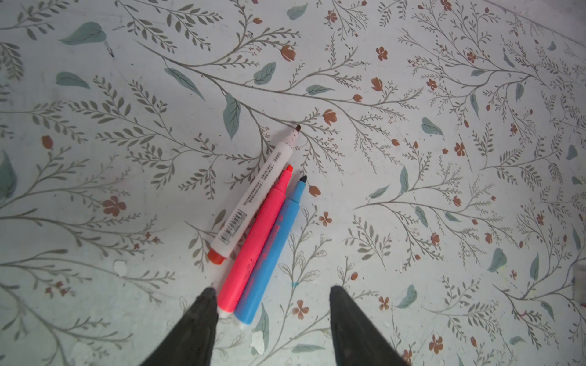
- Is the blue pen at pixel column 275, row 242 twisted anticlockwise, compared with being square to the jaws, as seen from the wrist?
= no
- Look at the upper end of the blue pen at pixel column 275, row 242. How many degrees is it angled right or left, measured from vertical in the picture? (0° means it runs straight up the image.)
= 23° right
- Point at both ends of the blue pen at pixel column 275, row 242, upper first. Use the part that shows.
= column 304, row 175 and column 241, row 322
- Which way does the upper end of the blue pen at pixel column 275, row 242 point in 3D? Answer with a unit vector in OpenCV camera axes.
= x=0.40, y=-0.87, z=0.30
